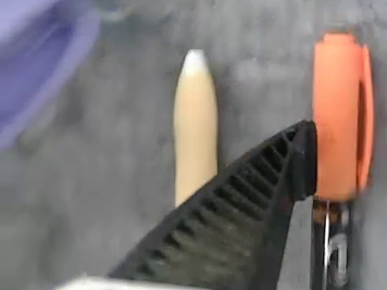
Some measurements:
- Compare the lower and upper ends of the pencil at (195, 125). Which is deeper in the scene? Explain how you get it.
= Ends: upper (196, 49); lower (194, 205)
Axis, lower to upper (right, down, forward): x=-0.02, y=-0.98, z=-0.19
Result: lower
